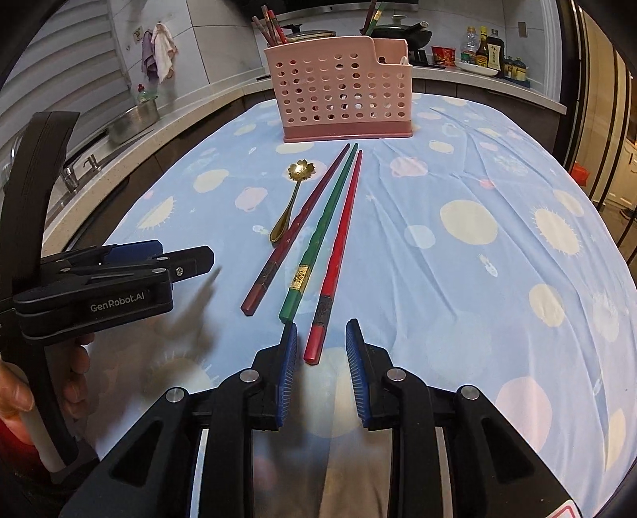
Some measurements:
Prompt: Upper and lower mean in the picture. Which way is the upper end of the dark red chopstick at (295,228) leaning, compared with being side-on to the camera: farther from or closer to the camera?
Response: farther from the camera

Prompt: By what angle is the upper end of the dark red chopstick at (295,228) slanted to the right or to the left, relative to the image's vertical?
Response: to the right by 31°

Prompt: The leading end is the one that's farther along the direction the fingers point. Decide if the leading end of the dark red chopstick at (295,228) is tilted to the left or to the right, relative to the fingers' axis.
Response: to the right

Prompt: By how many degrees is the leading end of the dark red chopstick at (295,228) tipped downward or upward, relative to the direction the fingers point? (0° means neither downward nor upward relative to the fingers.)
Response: upward by 38°

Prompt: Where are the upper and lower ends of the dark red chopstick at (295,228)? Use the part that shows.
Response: (349,144) and (245,314)

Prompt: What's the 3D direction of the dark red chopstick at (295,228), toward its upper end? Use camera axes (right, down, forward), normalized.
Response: (0.34, -0.73, 0.59)

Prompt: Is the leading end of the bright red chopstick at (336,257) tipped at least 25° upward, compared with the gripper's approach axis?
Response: yes

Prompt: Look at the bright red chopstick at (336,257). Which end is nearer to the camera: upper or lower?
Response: the lower end

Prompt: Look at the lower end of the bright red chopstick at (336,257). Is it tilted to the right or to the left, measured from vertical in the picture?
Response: to the left

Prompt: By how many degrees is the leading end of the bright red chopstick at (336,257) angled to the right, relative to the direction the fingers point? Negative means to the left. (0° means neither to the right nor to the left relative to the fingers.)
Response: 15

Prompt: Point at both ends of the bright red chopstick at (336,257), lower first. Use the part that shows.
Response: (310,364) and (361,150)

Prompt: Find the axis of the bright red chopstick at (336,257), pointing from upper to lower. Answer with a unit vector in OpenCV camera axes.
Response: (-0.22, 0.74, -0.64)

